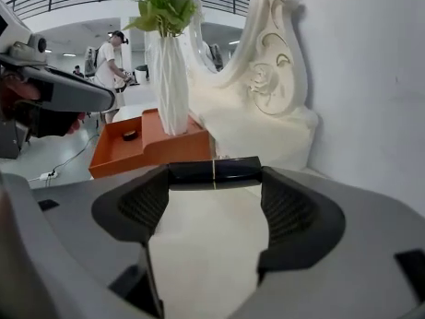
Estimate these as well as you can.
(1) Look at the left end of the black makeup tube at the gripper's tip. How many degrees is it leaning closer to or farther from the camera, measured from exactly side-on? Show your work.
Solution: Ends: left 168,177; right 262,169
Axis, right to left (right, down, forward): x=-1.00, y=0.07, z=0.02
Result: Farther from the camera by 1 degree.
